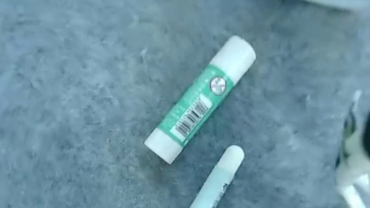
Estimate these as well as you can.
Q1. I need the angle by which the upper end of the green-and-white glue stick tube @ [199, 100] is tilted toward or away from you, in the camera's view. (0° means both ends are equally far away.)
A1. 16 degrees away from me

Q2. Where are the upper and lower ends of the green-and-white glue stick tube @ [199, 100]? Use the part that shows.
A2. [248, 43] and [154, 152]

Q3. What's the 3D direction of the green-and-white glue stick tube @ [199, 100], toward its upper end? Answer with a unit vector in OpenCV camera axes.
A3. x=0.64, y=-0.73, z=0.23

